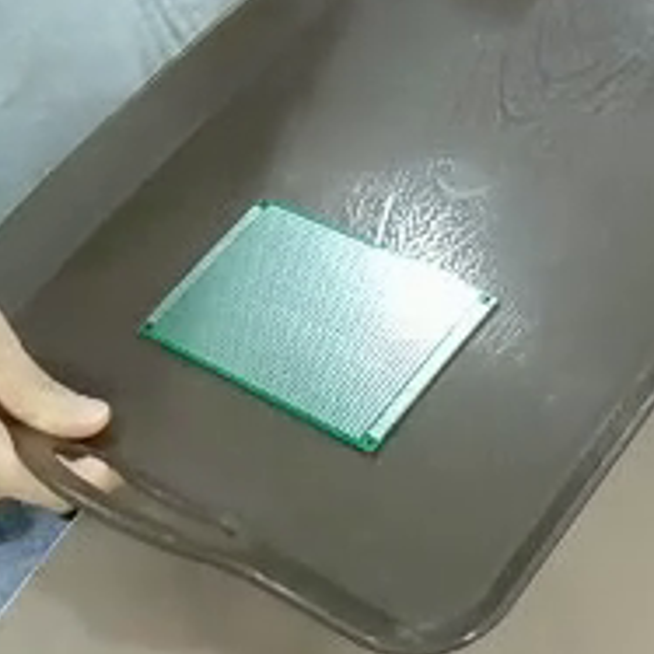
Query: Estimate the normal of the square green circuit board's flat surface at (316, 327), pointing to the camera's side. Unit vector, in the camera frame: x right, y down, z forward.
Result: (-0.23, -0.62, -0.75)
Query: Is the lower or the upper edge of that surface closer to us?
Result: The lower edge
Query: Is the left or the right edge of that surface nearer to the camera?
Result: The right edge
